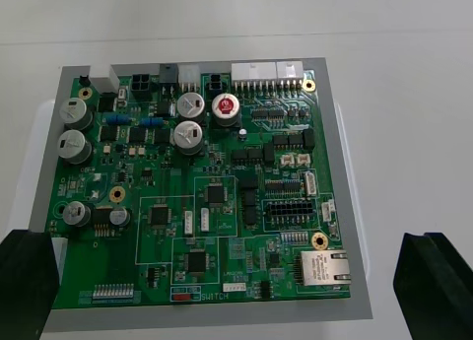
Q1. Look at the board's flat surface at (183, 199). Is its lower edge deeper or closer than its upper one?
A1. closer

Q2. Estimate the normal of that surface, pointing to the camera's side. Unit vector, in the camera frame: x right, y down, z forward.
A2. x=0.00, y=-0.23, z=-0.97

